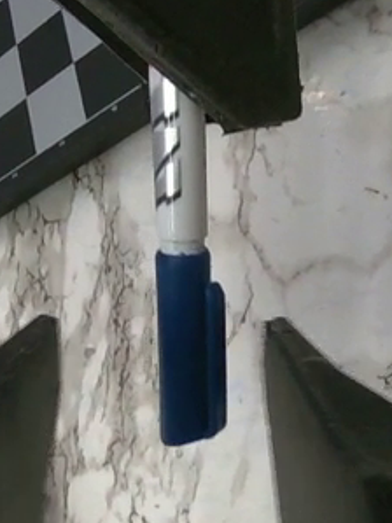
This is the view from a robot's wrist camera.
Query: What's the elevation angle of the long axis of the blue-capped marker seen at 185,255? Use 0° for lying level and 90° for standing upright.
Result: 18°
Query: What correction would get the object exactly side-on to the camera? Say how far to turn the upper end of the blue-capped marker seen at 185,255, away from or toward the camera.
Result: turn it 7° away from the camera
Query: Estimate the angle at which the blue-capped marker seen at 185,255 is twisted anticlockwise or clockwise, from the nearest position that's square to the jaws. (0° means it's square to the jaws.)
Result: 7° anticlockwise
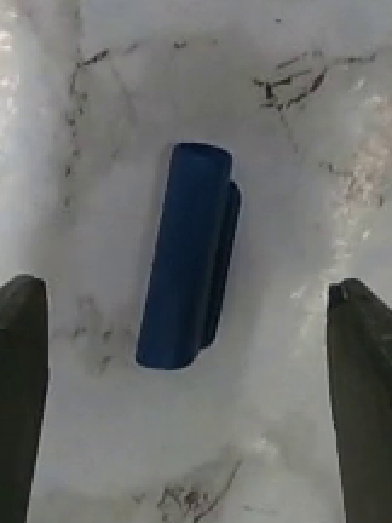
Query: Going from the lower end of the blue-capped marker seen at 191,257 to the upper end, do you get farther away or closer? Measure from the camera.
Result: closer
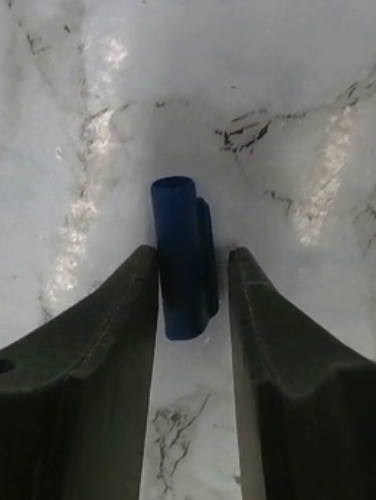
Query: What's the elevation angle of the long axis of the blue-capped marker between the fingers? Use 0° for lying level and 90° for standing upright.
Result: 2°
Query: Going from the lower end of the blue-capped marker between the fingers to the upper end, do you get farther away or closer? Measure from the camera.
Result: closer
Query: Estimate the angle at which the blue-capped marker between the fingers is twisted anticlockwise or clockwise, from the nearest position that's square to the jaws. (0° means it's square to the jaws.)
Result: 6° anticlockwise
